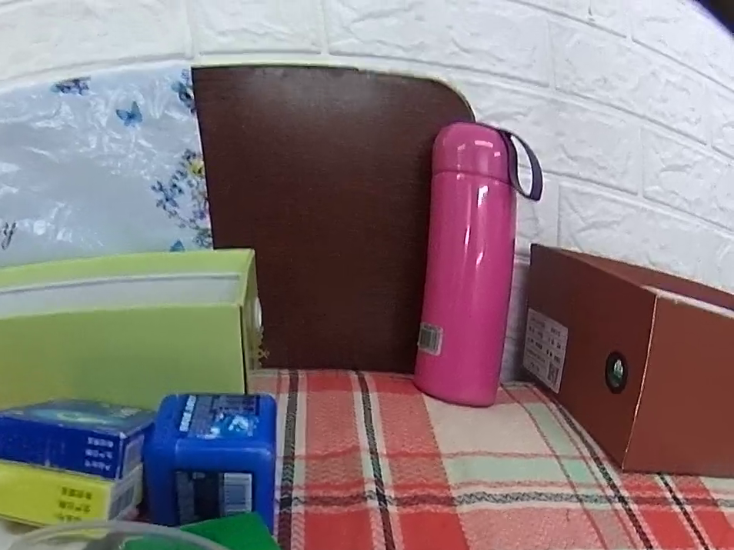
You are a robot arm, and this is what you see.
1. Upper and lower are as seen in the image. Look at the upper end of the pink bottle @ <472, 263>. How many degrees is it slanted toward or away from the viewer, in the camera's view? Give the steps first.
Ends: upper <479, 124>; lower <451, 402>
Axis, lower to upper (right, down, forward): [0.14, -0.99, 0.02]
Result: Away from the viewer by 5 degrees.
